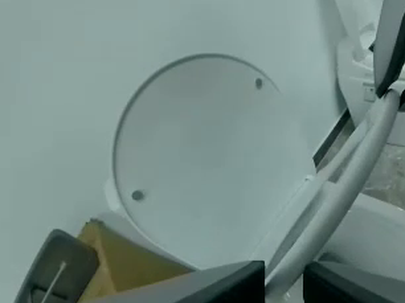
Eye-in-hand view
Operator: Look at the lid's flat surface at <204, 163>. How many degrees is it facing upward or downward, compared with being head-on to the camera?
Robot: downward by 12 degrees
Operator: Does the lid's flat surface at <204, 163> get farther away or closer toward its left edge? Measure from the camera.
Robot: closer
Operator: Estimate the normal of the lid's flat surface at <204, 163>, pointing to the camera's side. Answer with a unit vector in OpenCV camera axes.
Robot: x=0.40, y=0.14, z=-0.91
